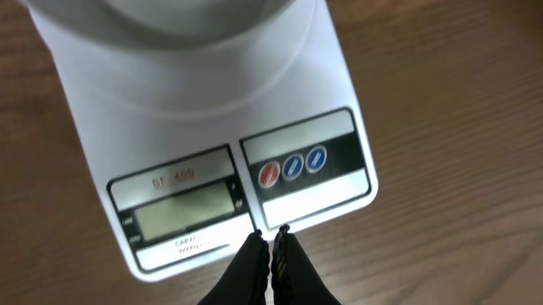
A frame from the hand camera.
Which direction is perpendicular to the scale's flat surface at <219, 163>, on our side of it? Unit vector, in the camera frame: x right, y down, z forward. x=0.15, y=0.07, z=-0.99
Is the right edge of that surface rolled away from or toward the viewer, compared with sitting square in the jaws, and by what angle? 9° away
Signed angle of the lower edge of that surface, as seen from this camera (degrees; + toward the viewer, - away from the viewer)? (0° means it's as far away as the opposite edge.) -6
